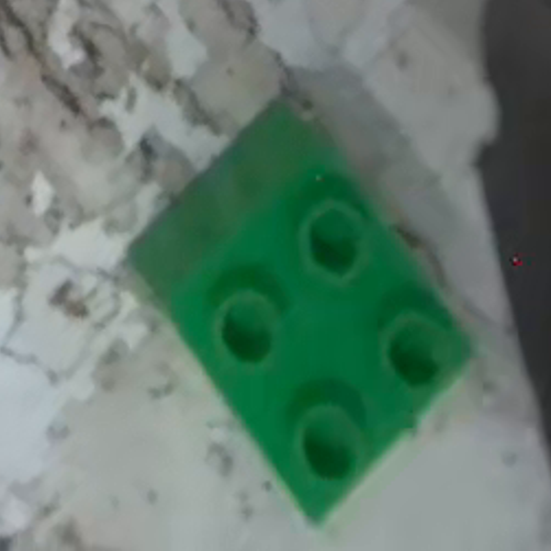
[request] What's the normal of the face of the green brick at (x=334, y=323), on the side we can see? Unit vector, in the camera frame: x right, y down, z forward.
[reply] x=0.24, y=0.26, z=-0.93
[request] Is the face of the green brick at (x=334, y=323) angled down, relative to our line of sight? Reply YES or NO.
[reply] YES
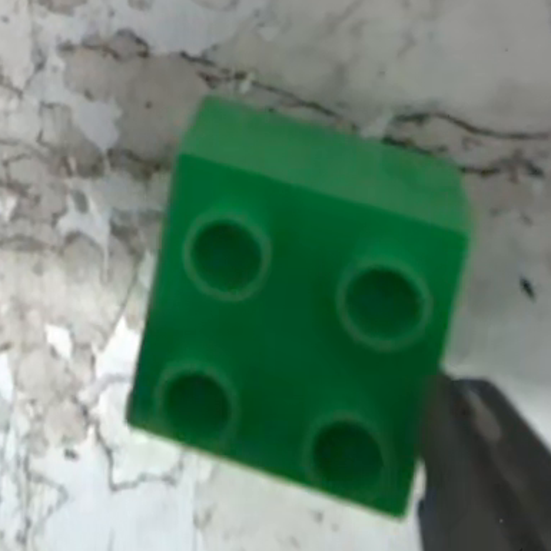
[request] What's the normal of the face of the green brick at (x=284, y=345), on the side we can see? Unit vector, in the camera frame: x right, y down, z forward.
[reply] x=-0.09, y=0.40, z=-0.91
